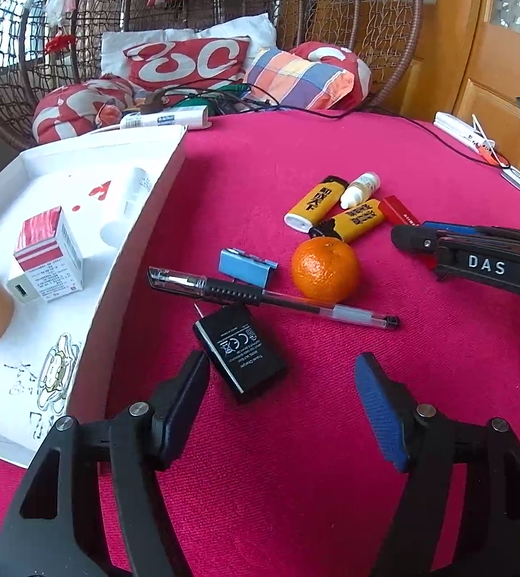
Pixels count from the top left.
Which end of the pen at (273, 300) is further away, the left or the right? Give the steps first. Ends: right (401, 323); left (146, 276)
Axis, left to right (right, down, forward): x=0.98, y=0.19, z=0.10
Result: The right end
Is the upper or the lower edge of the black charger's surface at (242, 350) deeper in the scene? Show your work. Normal (right, down, forward): x=0.09, y=-0.59, z=-0.81
Result: The upper edge
